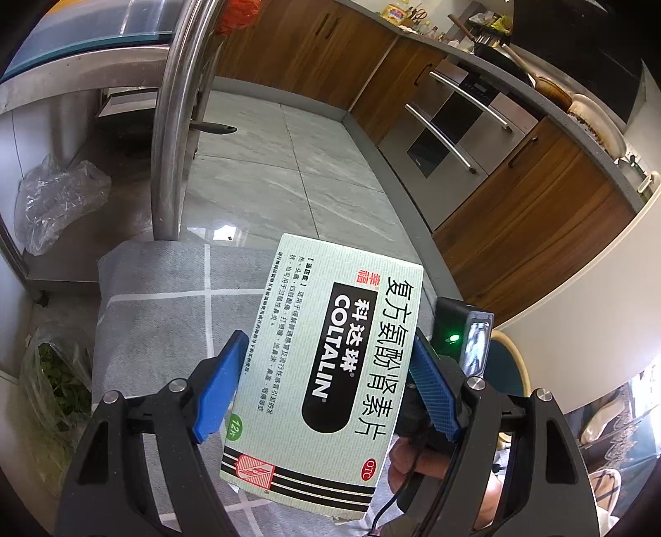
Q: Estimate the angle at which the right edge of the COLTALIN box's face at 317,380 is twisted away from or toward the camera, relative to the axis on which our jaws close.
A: away from the camera by 1 degree
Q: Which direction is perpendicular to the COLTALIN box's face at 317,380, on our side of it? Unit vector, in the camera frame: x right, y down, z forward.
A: x=0.04, y=-0.44, z=-0.90
